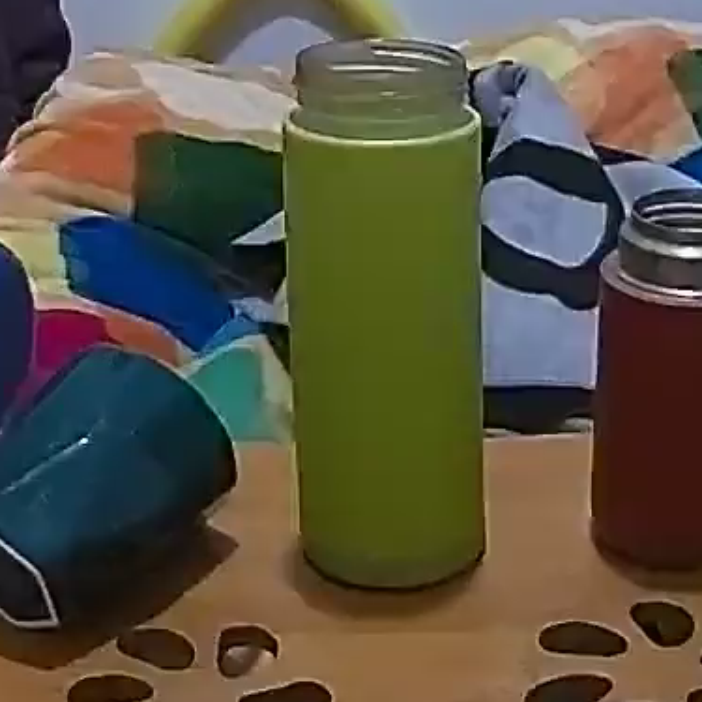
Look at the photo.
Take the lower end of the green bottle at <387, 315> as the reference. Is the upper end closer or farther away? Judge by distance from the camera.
Closer
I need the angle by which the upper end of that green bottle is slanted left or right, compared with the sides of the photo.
Left by 1°
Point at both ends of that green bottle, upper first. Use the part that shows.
<384, 40> and <395, 588>
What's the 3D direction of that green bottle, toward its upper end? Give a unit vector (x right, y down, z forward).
(-0.02, -0.91, -0.41)
